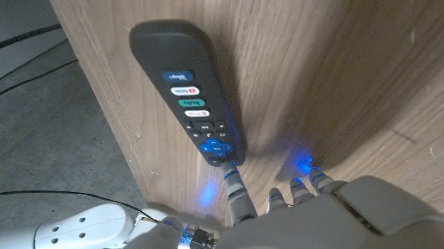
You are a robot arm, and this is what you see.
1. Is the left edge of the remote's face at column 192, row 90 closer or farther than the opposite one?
farther
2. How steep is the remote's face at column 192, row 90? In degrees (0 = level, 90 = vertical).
12°
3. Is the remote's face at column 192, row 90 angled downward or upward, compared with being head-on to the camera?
down
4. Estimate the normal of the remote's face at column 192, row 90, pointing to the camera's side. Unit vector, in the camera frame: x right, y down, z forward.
x=-0.16, y=0.72, z=-0.68
